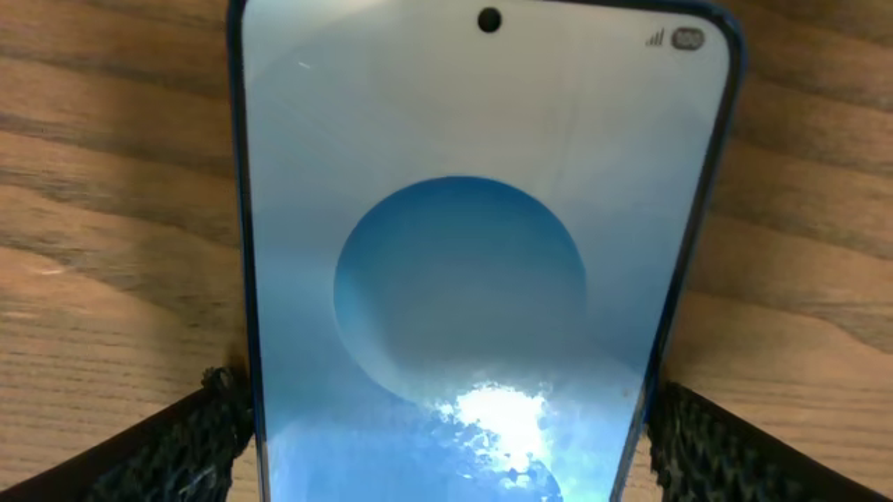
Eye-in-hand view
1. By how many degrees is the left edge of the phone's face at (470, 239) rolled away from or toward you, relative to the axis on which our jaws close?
1 degree away from me
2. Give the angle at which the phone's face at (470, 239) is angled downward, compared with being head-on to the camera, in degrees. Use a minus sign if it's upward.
18
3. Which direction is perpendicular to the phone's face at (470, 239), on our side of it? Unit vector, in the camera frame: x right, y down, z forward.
[-0.03, 0.33, -0.94]
